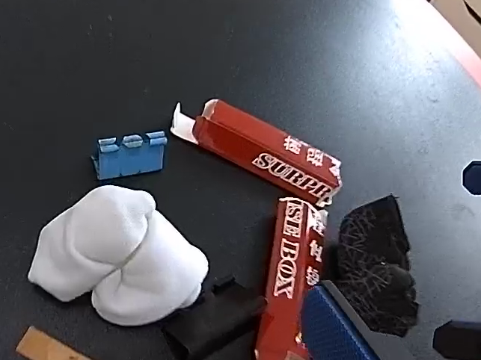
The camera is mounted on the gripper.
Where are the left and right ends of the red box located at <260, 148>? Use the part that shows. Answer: <180, 107> and <338, 191>
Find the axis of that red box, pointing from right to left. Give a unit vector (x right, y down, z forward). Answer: [-0.88, -0.45, -0.15]
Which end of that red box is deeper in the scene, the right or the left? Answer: The right end
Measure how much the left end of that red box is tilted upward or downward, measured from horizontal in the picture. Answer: 28° upward
